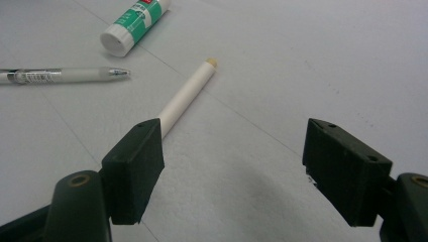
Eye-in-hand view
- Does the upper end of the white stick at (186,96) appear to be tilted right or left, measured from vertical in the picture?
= Right.
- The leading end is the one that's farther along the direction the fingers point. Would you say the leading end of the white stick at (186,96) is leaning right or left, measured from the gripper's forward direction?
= Right.
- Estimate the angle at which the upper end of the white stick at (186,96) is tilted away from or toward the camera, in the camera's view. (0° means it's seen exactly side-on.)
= 33° away.
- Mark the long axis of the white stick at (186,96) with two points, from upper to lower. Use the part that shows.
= (215,59) and (156,134)
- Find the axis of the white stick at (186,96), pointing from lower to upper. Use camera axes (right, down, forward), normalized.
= (0.46, -0.72, 0.51)
